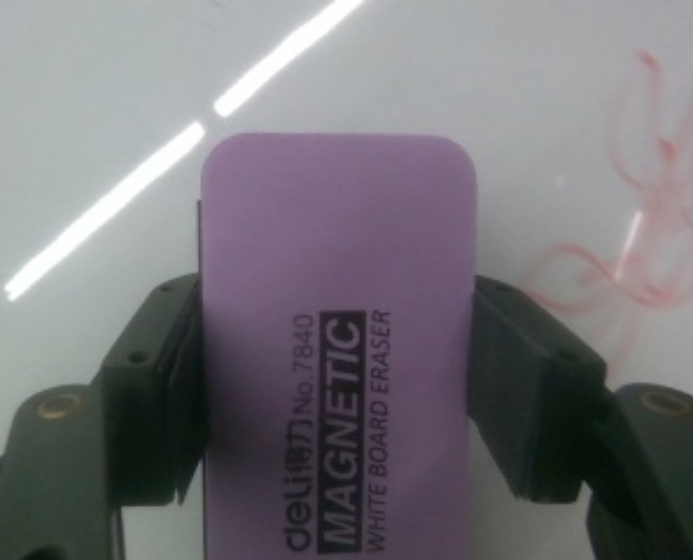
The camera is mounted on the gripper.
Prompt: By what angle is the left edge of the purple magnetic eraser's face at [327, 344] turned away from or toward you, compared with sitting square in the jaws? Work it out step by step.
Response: Normal (right, down, forward): (0.15, -0.04, -0.99)
Line between the fingertips: (0.99, 0.00, 0.12)
Result: toward by 1 deg

